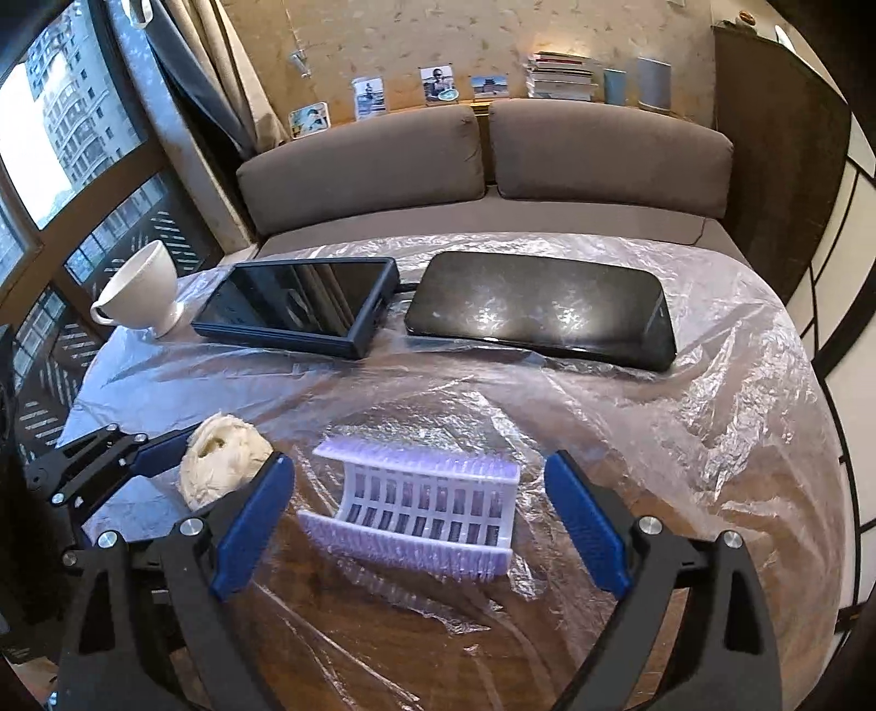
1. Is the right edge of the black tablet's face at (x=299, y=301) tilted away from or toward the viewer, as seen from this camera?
toward
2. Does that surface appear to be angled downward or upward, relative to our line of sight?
up
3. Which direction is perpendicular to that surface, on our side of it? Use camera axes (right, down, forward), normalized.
(-0.16, -0.57, -0.80)
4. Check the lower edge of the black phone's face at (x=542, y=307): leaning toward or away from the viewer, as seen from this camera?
toward
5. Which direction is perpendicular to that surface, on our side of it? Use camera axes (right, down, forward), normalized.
(-0.17, -0.59, -0.79)
